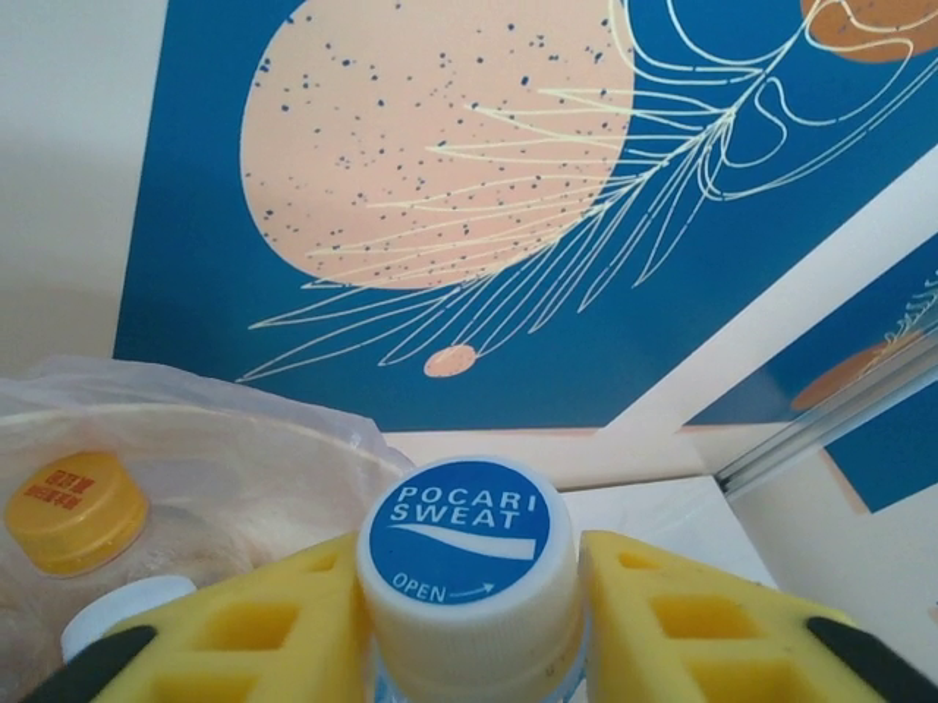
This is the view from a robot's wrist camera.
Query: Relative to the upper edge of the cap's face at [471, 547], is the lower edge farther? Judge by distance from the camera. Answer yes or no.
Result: No.
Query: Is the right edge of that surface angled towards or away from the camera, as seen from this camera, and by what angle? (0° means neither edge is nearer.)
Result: Towards by 7°.
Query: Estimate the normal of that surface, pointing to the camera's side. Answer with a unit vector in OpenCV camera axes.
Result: (-0.09, -0.84, -0.53)
